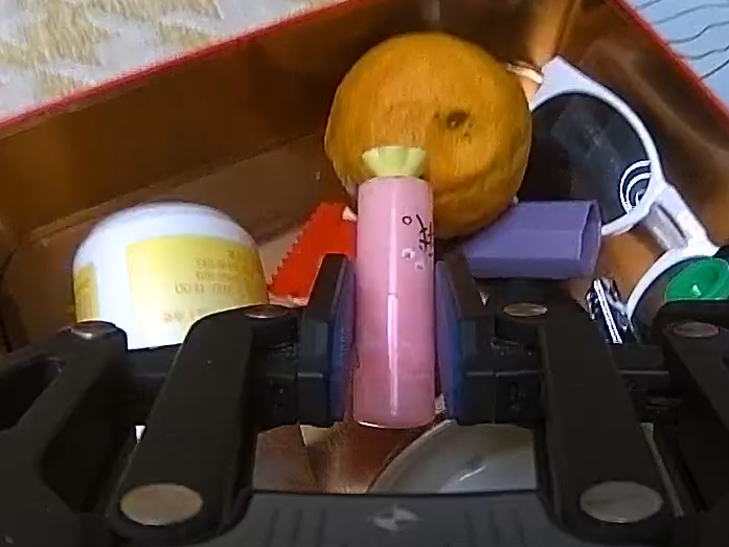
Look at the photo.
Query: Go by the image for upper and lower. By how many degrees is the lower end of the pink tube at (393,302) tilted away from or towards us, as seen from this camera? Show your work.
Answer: Ends: lower (395,427); upper (391,176)
Axis, upper to lower (right, down, forward): [-0.01, 0.86, -0.51]
Result: Towards by 29°.
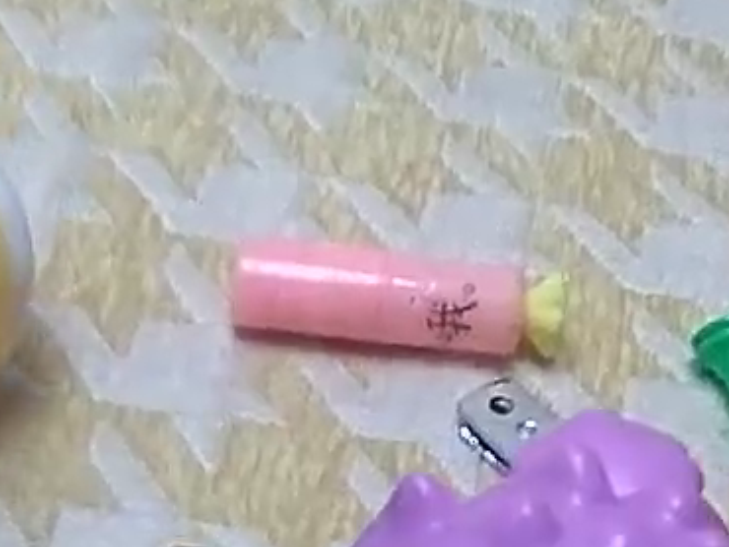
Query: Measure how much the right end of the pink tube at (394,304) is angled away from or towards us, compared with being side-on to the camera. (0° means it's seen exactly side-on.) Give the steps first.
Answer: Ends: right (562,324); left (226,283)
Axis, left to right (right, down, forward): [0.99, 0.12, -0.03]
Result: 0°.
